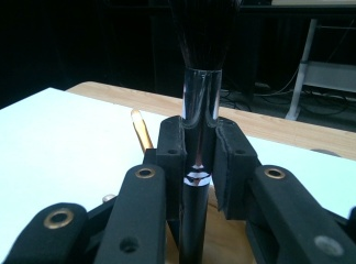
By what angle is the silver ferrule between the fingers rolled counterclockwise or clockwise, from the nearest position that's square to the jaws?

0 degrees

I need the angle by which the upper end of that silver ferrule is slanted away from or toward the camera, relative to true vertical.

16 degrees away from the camera

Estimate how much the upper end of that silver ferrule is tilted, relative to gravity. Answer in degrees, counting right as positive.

4

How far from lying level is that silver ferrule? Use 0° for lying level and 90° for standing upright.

73 degrees

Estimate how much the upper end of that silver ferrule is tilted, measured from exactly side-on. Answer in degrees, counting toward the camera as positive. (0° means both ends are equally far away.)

18

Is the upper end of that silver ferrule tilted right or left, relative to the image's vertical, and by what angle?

2 degrees right

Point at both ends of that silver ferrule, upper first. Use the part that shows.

[203, 69] and [199, 185]

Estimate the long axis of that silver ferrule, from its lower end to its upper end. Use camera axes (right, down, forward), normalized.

(0.00, -0.95, -0.31)

